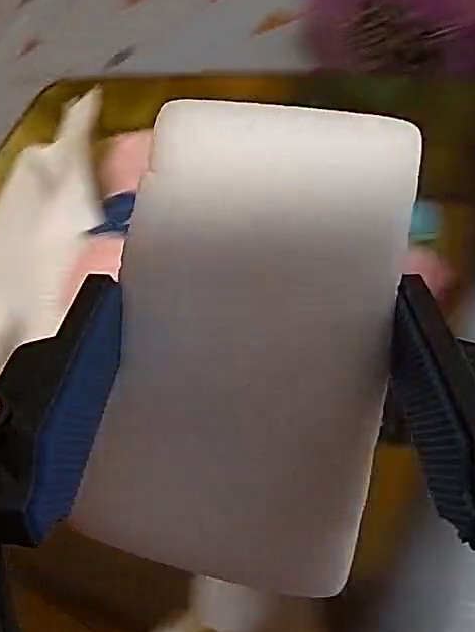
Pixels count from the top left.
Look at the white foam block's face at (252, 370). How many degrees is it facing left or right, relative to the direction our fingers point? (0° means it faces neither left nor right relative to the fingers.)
12 degrees left.
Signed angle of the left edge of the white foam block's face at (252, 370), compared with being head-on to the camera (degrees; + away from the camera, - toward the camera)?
10
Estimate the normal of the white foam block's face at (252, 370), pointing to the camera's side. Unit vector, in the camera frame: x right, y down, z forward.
x=-0.19, y=0.03, z=-0.98
